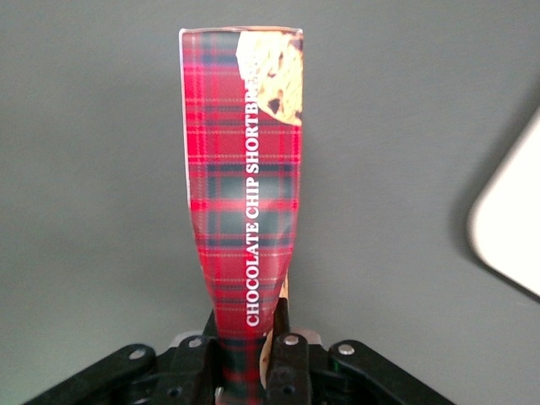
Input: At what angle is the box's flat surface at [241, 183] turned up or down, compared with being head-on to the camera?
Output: down by 5°
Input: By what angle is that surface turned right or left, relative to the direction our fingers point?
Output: 0°
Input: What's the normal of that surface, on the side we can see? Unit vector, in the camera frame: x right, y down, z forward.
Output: (0.00, 0.14, -0.99)
